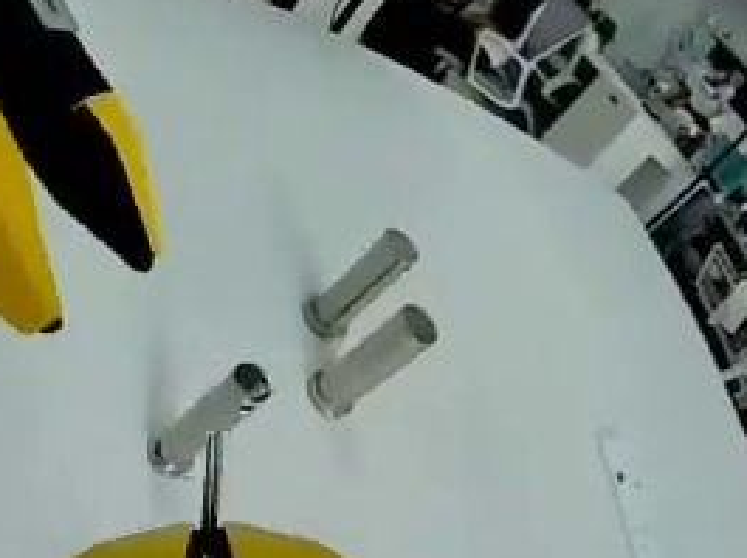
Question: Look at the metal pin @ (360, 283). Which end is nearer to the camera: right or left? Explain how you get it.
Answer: Ends: left (312, 328); right (408, 238)
Axis, right to left (right, down, forward): [-0.62, 0.58, 0.52]
Result: the right end

